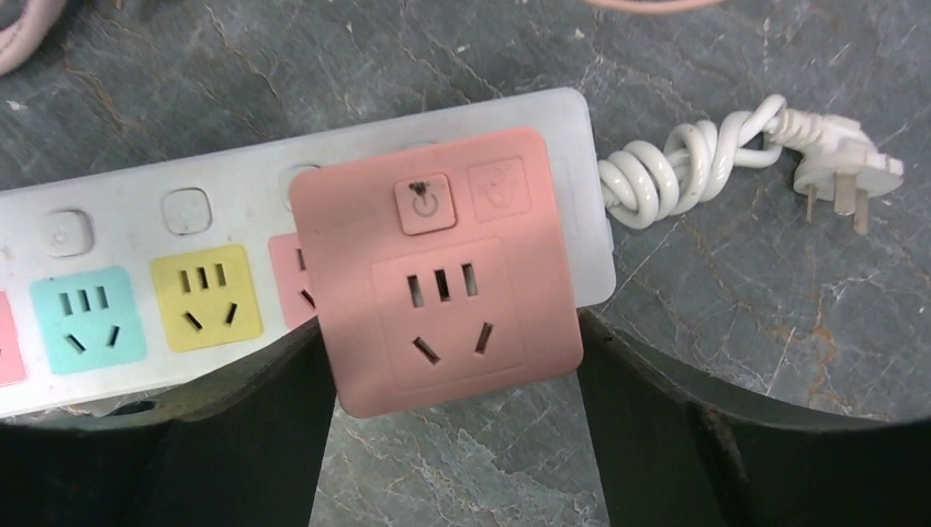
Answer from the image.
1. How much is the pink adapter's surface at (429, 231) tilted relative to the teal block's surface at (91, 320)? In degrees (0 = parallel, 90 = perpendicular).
2°
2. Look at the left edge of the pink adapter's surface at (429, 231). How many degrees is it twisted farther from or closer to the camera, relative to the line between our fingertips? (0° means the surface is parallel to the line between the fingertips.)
Closer by 4°
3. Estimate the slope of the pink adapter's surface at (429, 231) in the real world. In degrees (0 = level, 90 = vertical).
2°
